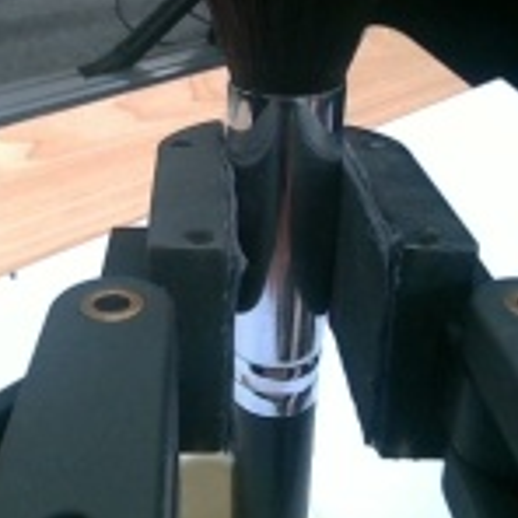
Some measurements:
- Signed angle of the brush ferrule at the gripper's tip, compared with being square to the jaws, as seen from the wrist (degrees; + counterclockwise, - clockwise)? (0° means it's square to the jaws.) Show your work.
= Ends: lower x=276, y=416; upper x=294, y=87
Axis, upper to lower (right, down, forward): [-0.04, 0.92, 0.40]
Fingers: [-0.07, -0.39, 0.92]
Result: -1
